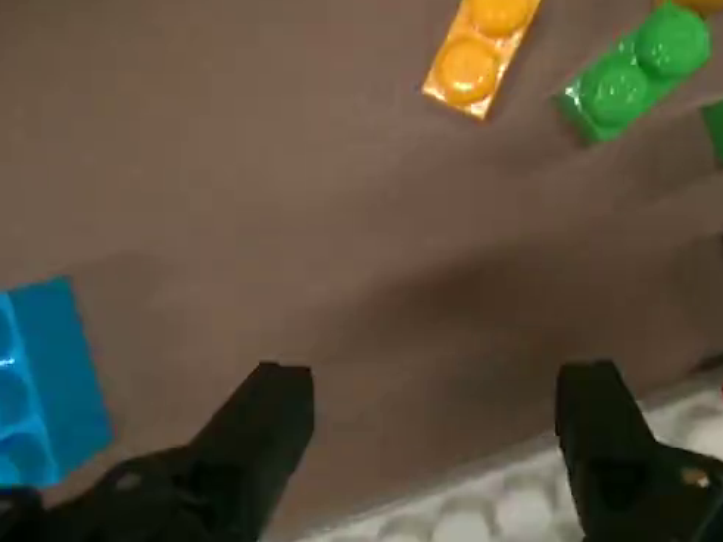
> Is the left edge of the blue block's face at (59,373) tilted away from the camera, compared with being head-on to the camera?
no
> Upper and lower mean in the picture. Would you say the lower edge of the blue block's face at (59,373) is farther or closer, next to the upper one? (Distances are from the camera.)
closer
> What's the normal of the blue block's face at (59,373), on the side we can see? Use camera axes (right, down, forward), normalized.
(0.94, -0.19, -0.27)
